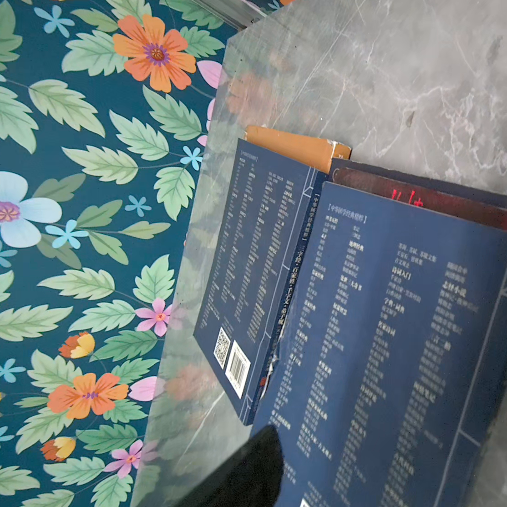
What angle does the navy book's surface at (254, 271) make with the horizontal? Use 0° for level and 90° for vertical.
4 degrees
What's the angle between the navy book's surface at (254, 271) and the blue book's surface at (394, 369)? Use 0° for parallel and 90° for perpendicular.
2 degrees
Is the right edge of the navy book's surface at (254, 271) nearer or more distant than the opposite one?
Nearer
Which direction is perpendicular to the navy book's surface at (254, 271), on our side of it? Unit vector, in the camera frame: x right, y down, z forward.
[-0.90, -0.13, -0.42]
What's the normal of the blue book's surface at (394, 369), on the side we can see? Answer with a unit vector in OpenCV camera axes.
[-0.91, -0.15, -0.39]
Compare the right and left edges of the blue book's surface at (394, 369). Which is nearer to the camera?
The right edge
